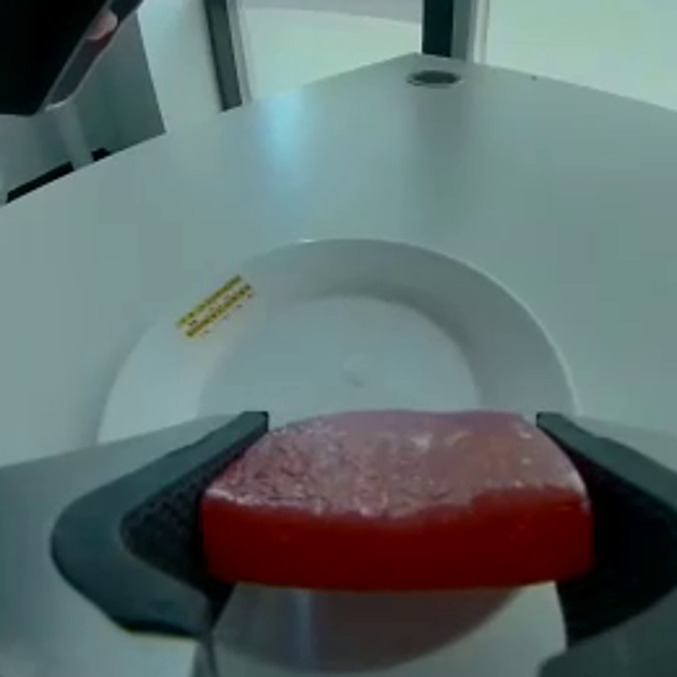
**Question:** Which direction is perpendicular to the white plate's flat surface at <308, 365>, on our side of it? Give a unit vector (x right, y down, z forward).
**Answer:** x=-0.09, y=-0.60, z=-0.80

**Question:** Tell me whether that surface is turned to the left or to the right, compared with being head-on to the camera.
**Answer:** left

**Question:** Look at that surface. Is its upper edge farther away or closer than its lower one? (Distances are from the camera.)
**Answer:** farther away

